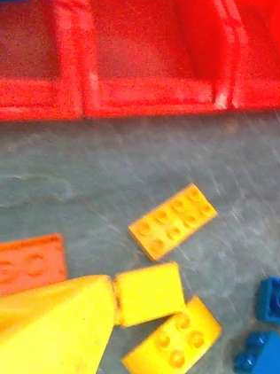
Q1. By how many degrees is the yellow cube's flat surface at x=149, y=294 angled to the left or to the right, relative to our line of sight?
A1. 9 degrees right

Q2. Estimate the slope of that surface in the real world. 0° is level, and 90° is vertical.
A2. 1 degree

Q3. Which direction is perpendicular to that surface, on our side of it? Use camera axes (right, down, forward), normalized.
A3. x=0.14, y=-0.35, z=-0.93

